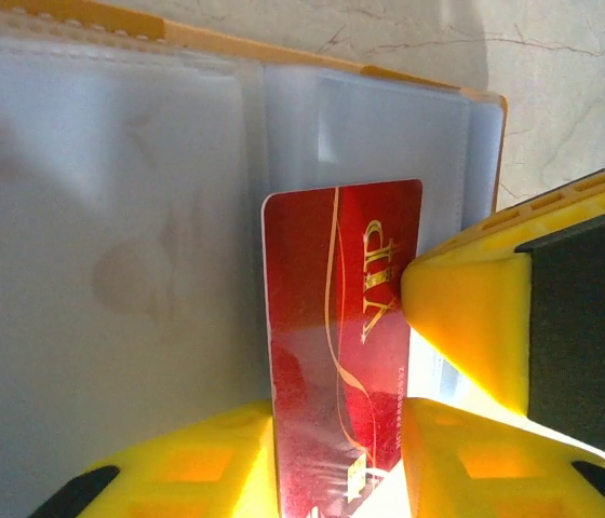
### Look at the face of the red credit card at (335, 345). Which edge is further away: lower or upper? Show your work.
Normal (right, down, forward): x=0.64, y=0.18, z=-0.75
Result: The lower edge

